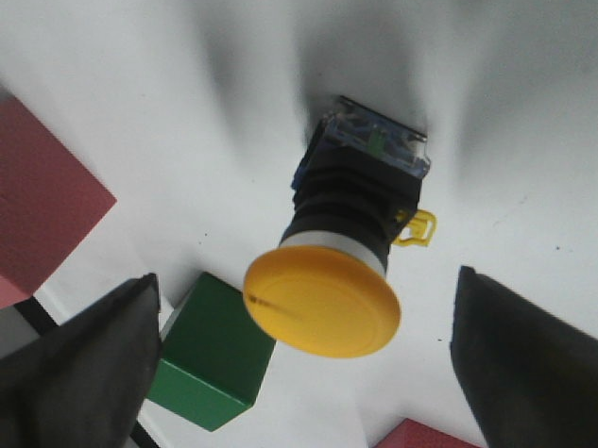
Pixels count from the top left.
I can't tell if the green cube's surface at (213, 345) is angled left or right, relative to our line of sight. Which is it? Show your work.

Normal (right, down, forward): (0.50, -0.53, -0.68)
Result: Right.

